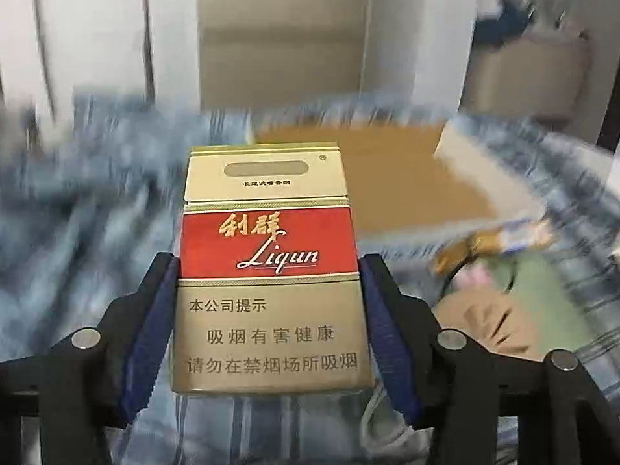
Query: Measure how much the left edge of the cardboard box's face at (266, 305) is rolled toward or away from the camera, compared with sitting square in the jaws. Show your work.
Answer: Normal (right, down, forward): (0.06, -0.36, -0.93)
Line between the fingertips: (0.99, -0.01, 0.12)
Result: Away by 3°
